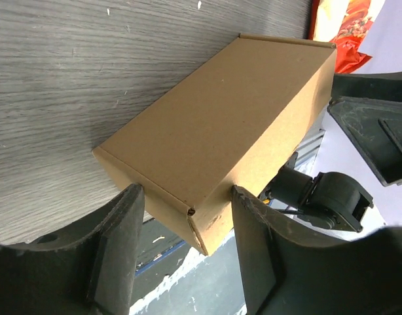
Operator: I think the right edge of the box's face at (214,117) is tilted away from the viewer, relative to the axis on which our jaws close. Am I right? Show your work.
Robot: Normal (right, down, forward): [-0.17, -0.67, -0.72]
Line between the fingertips: [1.00, 0.00, 0.04]
Result: No
